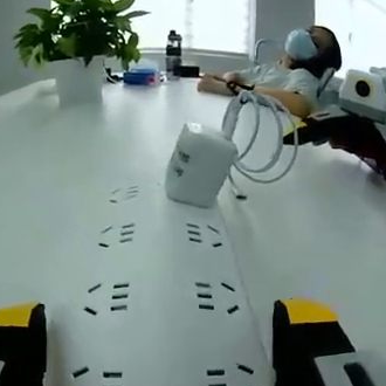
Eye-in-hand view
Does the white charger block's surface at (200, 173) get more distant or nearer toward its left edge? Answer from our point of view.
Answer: Nearer
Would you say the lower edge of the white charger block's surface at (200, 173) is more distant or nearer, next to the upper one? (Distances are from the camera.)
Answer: More distant
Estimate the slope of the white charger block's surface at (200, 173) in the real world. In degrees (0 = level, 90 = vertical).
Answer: 86°
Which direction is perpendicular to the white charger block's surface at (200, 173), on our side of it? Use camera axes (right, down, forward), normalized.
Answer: x=0.10, y=0.48, z=-0.87
